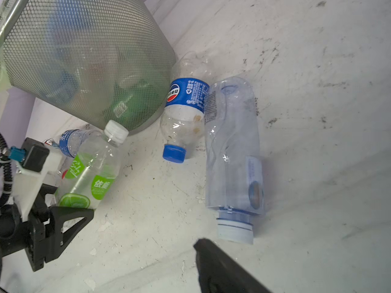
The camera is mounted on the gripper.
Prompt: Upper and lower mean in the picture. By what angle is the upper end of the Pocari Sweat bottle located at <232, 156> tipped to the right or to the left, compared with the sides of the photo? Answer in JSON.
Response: {"direction": "left", "degrees": 2}

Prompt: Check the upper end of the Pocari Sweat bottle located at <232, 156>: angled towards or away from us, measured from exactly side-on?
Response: Away.

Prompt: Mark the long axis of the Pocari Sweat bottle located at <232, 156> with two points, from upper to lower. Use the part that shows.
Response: <229, 77> and <235, 241>

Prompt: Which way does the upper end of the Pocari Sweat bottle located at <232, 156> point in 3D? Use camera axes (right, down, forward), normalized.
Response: (0.04, -0.94, 0.35)

